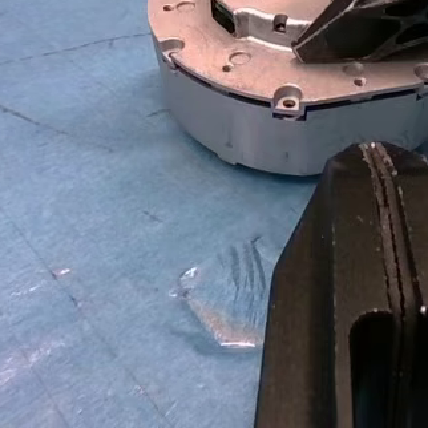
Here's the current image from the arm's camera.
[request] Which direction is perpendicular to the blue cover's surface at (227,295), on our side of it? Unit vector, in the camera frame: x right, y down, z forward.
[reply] (-0.07, -0.70, -0.71)
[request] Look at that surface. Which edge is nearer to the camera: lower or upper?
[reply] Lower.
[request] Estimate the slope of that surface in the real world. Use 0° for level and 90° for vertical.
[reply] 0°.
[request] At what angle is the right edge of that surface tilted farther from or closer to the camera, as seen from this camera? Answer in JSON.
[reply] {"direction": "closer", "degrees": 4}
